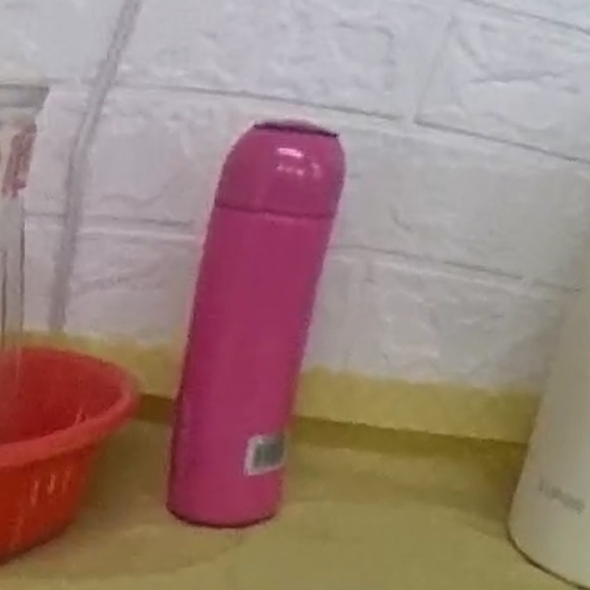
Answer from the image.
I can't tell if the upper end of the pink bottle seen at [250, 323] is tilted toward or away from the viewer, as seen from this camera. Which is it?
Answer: Toward
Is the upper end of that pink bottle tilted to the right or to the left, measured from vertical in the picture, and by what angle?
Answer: Right by 12°
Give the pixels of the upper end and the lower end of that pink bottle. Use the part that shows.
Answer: [304, 123] and [216, 527]
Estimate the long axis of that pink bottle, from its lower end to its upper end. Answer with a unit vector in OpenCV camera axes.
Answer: [0.18, -0.97, -0.14]
